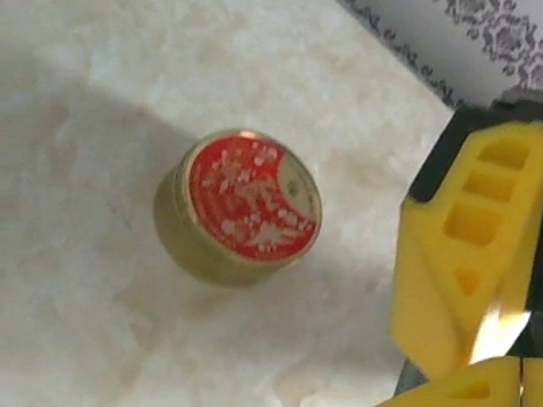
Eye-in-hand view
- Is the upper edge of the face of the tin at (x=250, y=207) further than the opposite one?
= Yes
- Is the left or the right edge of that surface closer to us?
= Left
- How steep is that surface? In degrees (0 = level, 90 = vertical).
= 0 degrees
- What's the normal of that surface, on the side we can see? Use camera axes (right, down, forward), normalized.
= [0.49, -0.41, -0.77]
